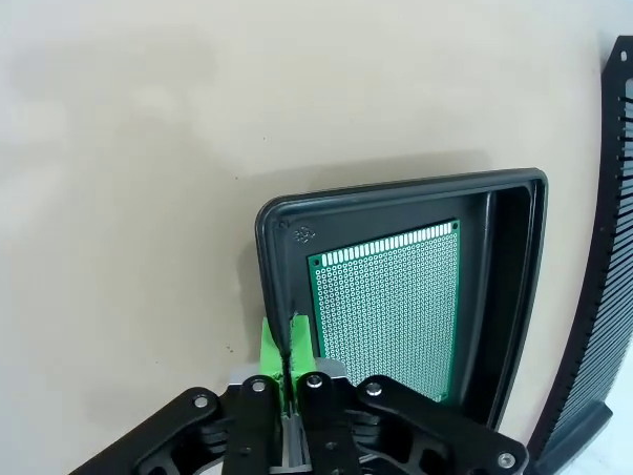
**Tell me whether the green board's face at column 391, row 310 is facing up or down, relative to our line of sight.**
Down.

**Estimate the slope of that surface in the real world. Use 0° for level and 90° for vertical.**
2 degrees.

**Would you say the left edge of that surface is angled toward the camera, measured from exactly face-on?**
Yes.

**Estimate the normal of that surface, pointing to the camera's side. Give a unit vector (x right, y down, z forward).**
[0.39, 0.30, -0.87]

